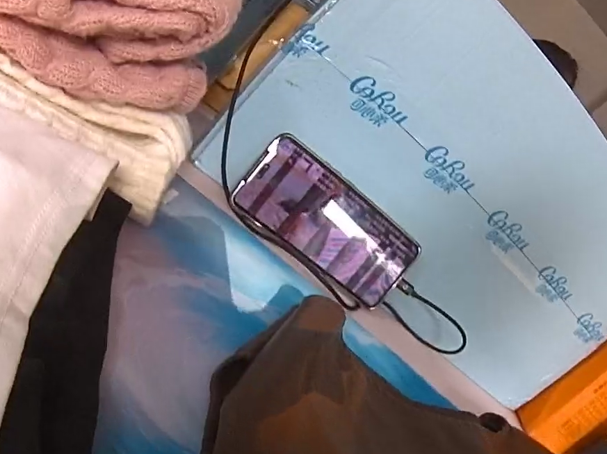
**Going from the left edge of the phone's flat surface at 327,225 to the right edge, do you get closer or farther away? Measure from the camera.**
farther away

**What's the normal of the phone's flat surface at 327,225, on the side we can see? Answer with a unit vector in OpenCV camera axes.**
[0.22, 0.13, -0.97]

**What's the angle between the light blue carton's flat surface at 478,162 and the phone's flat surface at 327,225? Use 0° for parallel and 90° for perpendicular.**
18 degrees

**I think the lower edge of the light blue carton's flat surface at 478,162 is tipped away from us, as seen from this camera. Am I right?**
yes

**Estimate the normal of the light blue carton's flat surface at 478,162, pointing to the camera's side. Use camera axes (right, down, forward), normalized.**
[0.05, 0.39, -0.92]

